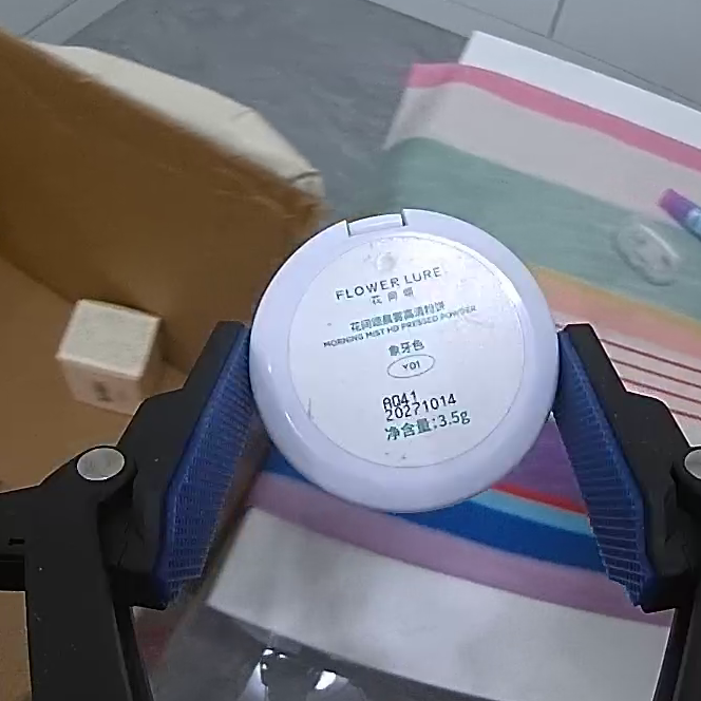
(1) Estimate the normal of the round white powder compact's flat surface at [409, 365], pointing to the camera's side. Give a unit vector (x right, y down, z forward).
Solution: x=-0.03, y=-0.18, z=-0.98
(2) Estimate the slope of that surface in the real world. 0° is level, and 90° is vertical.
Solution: 19°.
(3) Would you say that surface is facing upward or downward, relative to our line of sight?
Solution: Up.
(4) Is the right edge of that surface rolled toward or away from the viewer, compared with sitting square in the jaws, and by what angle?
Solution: 1° away.
